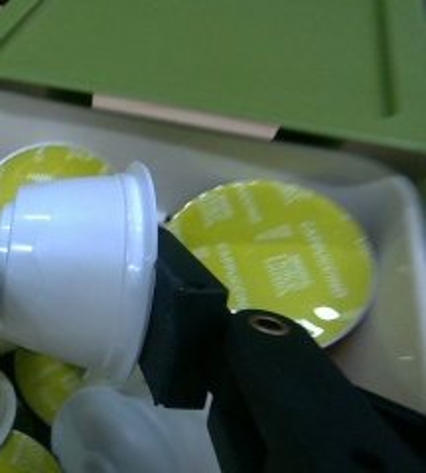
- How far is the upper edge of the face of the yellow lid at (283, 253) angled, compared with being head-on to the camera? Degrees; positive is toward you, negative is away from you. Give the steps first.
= Normal (right, down, forward): (-0.09, -0.43, -0.90)
Result: -24
